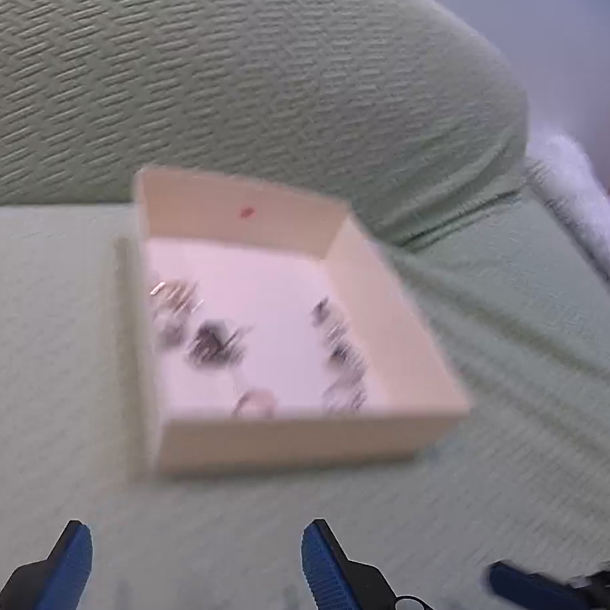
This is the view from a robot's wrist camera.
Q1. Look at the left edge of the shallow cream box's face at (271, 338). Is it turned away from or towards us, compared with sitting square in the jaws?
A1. towards

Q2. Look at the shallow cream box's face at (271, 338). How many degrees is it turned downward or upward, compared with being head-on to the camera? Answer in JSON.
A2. {"direction": "up", "degrees": 45}

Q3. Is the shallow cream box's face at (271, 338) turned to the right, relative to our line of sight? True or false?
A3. true

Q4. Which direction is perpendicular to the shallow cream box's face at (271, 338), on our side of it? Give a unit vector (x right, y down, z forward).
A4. (0.41, -0.71, -0.57)

